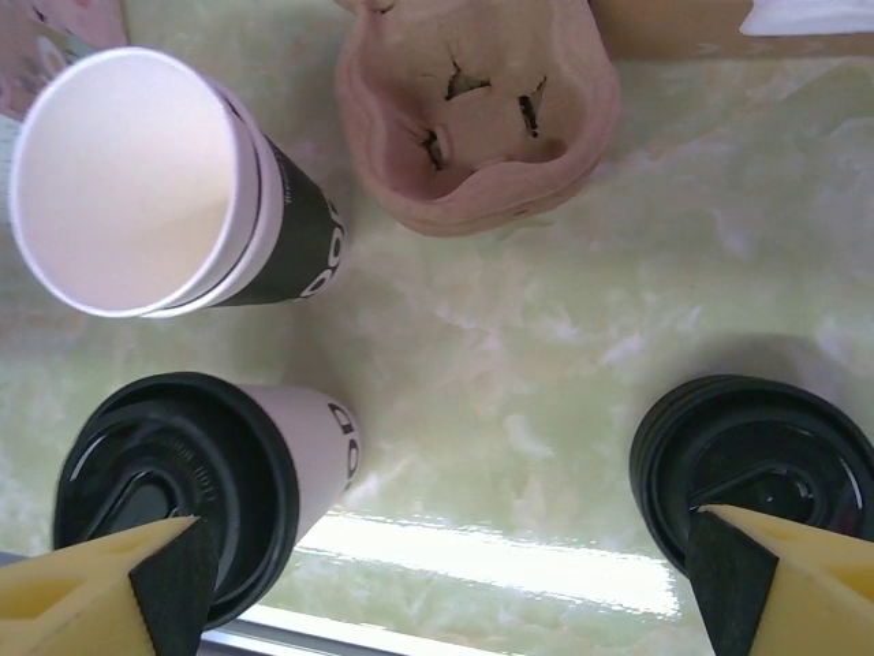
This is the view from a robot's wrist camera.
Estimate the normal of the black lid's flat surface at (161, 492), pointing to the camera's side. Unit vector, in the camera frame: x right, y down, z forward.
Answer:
[-0.20, -0.08, -0.98]
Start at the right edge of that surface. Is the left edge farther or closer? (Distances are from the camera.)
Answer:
farther
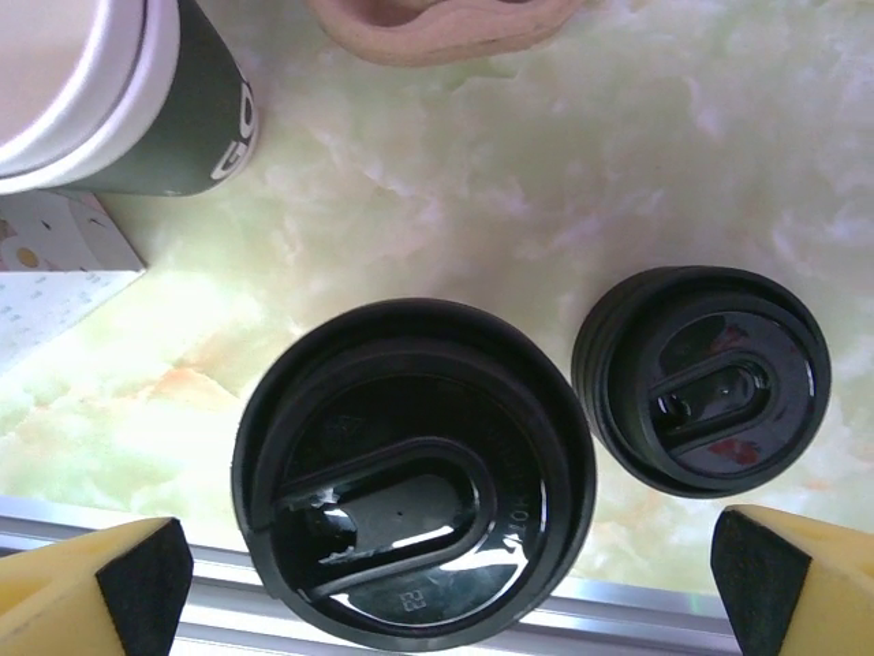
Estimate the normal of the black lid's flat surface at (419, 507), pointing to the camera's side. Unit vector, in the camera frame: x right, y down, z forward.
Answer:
[0.04, 0.11, -0.99]
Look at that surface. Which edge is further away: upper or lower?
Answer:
the lower edge
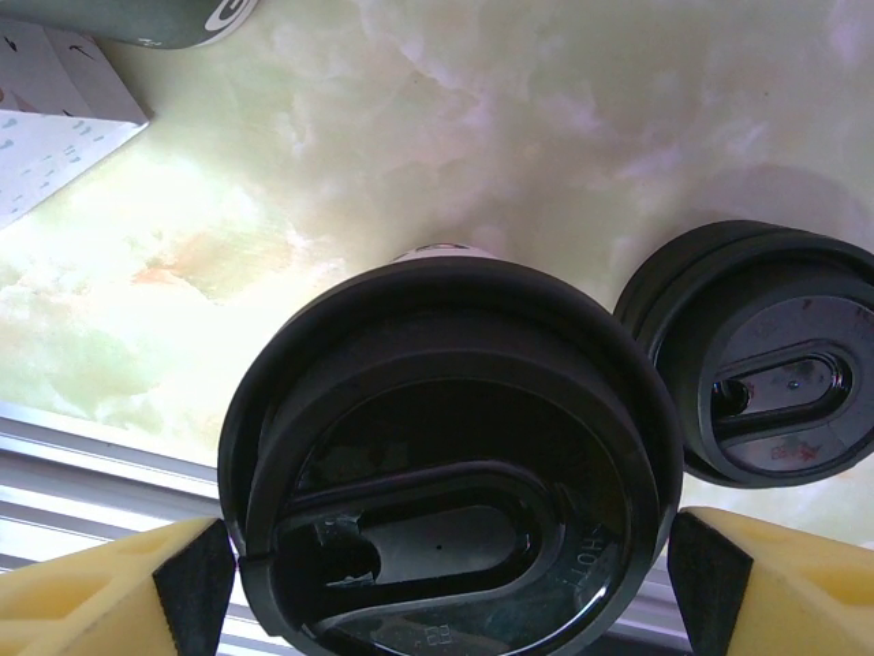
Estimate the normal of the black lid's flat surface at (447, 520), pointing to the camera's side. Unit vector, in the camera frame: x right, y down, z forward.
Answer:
[0.05, 0.33, -0.94]
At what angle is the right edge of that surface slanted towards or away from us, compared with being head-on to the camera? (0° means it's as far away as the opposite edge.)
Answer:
5 degrees away from us
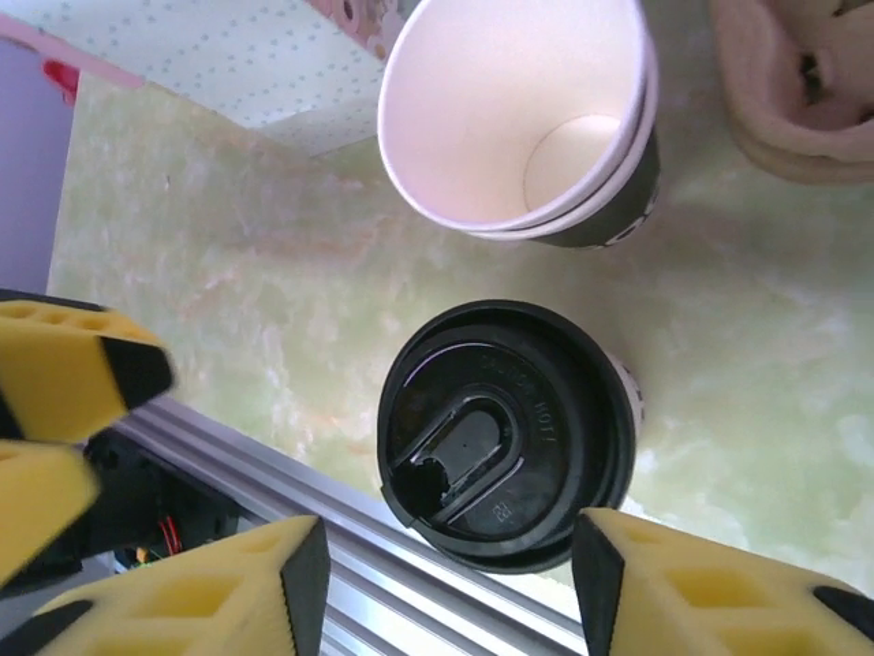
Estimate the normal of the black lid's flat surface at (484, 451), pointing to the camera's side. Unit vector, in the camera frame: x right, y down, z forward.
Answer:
[-0.48, -0.09, -0.87]
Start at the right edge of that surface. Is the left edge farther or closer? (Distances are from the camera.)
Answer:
farther
